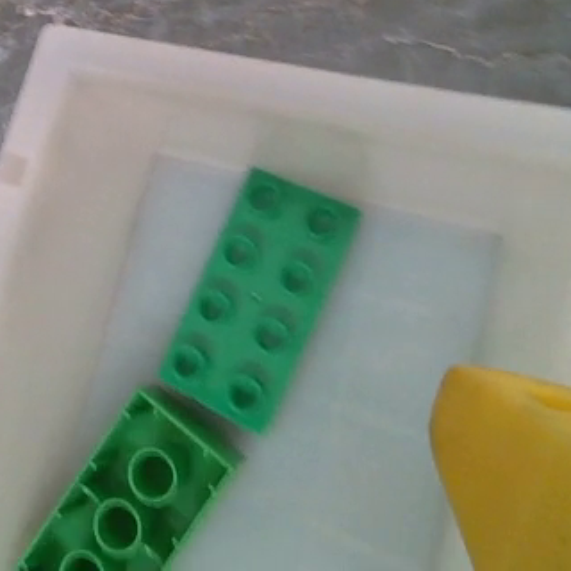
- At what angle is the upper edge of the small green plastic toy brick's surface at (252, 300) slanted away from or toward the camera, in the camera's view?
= Away by 1°.
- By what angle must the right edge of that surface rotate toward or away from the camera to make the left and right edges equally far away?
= Turn it away from the camera by 4°.
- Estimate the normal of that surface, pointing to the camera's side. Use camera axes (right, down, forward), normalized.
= x=-0.02, y=-0.04, z=-1.00
